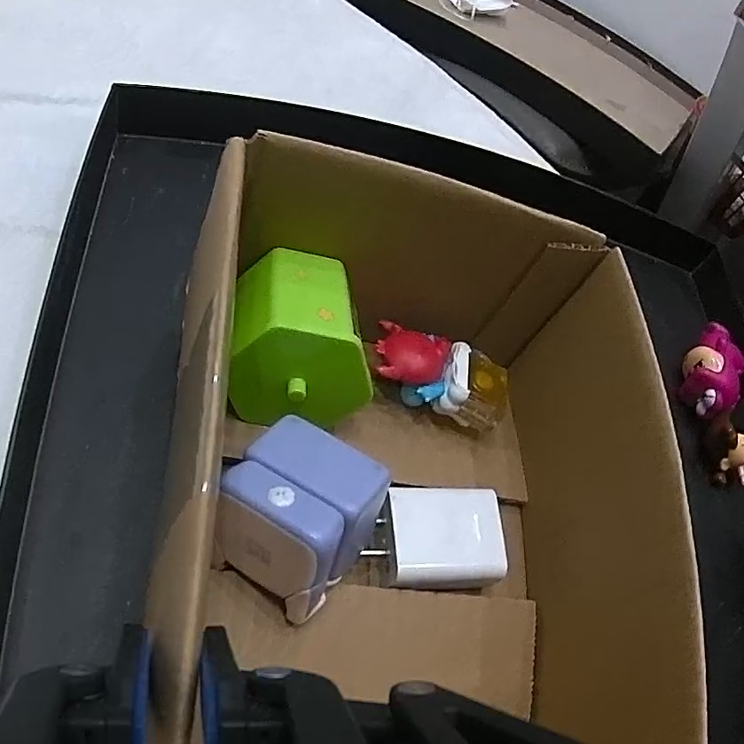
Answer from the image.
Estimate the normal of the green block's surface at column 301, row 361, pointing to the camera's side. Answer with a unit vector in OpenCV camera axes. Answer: (0.09, 0.64, -0.77)
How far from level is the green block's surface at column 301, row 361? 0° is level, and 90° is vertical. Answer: 75 degrees.
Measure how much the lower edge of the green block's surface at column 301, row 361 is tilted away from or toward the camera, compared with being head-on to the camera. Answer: Away by 39 degrees.
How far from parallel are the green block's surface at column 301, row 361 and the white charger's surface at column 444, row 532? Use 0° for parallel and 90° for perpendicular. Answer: 71 degrees.
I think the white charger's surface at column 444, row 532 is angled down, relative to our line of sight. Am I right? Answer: No.
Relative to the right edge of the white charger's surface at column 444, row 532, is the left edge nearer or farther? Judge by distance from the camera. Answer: Nearer.
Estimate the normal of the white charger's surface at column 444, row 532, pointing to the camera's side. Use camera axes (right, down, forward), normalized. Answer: (0.25, -0.52, -0.82)
